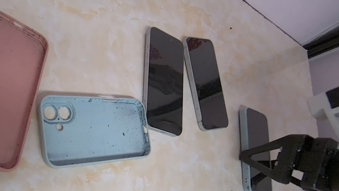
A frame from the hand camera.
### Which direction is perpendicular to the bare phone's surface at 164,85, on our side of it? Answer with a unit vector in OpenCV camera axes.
[0.74, -0.33, -0.58]

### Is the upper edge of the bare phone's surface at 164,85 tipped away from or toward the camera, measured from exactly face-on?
away from the camera

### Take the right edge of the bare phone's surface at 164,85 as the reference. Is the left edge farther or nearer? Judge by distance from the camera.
nearer

